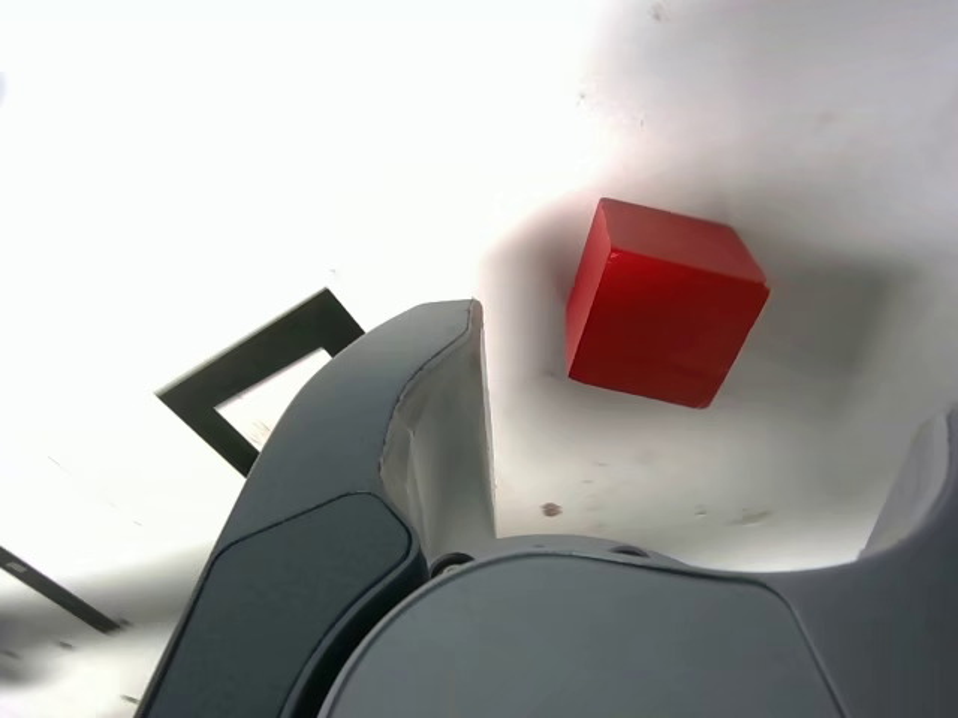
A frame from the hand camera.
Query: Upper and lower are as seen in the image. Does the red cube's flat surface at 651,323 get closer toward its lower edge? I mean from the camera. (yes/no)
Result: No.
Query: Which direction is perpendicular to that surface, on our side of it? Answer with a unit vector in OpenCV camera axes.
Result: (-0.12, 0.52, -0.84)
